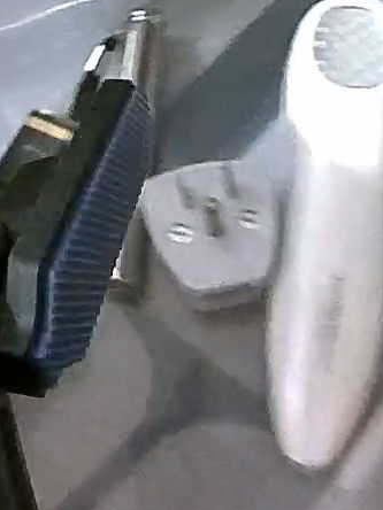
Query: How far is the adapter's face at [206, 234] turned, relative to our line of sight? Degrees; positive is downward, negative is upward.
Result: -18
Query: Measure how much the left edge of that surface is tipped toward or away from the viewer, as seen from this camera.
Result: 5° away
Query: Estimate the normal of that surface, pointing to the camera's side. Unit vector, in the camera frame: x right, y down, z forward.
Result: x=-0.11, y=-0.28, z=-0.95
